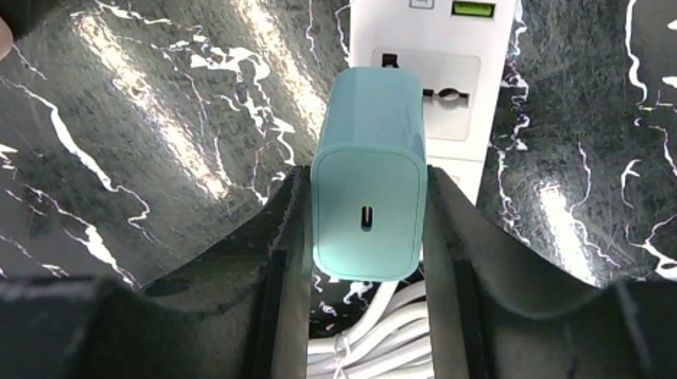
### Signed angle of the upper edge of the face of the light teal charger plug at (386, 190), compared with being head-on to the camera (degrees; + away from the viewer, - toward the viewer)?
-33

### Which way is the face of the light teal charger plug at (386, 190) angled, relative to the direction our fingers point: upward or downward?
Up.

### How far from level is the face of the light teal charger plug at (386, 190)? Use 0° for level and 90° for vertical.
11°.

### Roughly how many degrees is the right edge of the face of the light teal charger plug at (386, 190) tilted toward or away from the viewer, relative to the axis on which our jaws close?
Toward by 3°.

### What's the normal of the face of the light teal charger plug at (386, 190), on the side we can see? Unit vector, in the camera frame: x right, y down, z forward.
[-0.10, 0.54, -0.83]

